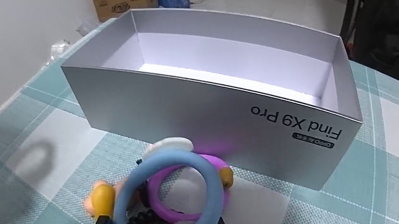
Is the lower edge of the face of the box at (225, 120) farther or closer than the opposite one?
farther
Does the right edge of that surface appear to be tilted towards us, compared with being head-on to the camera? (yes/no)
yes
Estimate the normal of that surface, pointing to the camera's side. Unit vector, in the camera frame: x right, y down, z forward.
[-0.34, 0.65, -0.68]
